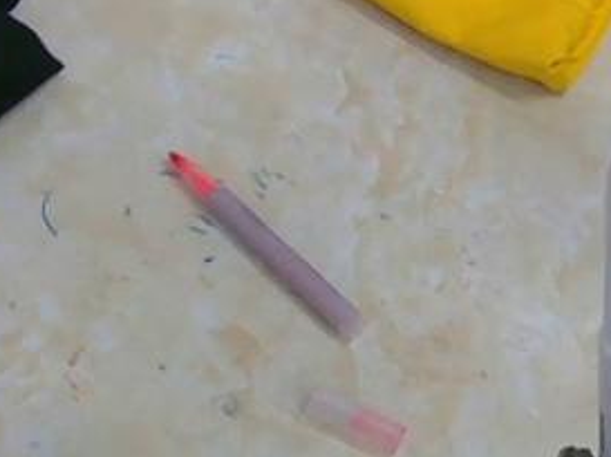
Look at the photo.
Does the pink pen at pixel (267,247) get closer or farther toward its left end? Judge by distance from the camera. Farther
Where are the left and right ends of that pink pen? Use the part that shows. (169,155) and (358,333)
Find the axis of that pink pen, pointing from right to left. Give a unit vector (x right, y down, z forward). x=-0.68, y=-0.66, z=0.31
